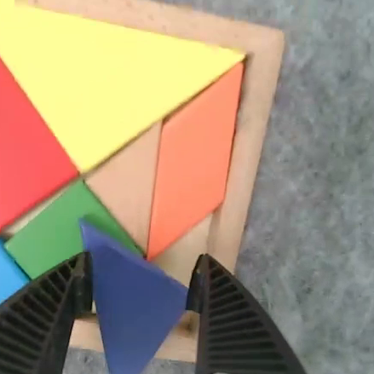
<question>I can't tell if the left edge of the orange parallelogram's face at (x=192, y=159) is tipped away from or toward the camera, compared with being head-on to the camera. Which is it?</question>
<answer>Toward</answer>
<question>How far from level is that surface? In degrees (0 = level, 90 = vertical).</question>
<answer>3°</answer>
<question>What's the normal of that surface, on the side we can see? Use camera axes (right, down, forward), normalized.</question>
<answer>x=0.25, y=0.03, z=-0.97</answer>
